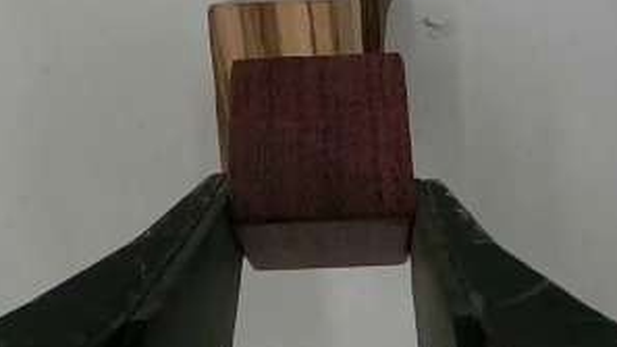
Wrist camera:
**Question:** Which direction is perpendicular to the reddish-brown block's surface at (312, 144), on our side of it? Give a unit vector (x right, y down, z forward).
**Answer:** (-0.06, -0.29, -0.95)

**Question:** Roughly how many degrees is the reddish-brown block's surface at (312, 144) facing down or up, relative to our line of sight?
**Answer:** Up by 19 degrees

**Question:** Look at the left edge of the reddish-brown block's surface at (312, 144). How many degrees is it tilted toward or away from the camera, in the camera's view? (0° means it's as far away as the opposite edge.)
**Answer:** Away by 3 degrees

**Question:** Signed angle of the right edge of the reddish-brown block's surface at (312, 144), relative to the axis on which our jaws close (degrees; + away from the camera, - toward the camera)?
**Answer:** 0

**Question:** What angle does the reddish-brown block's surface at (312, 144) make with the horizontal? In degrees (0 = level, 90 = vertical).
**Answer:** 35 degrees

